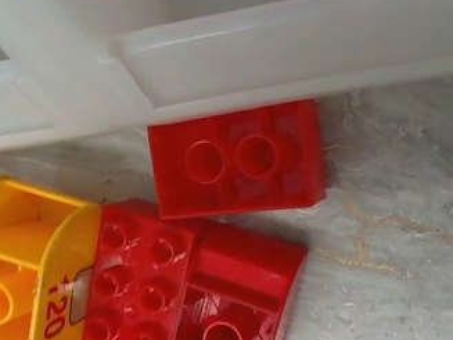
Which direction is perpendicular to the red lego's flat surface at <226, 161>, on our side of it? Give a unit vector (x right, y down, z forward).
x=-0.32, y=0.09, z=-0.94
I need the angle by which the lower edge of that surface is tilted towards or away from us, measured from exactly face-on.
away from us by 4 degrees
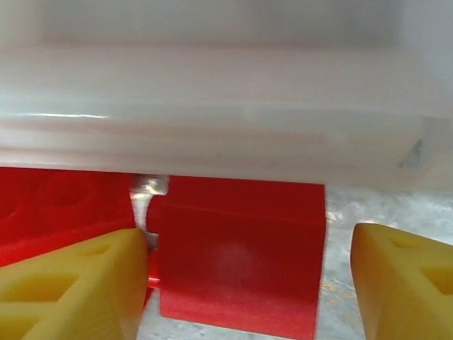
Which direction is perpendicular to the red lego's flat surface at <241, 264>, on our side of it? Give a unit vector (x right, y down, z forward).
x=-0.22, y=0.45, z=-0.87
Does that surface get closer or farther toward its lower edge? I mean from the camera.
farther
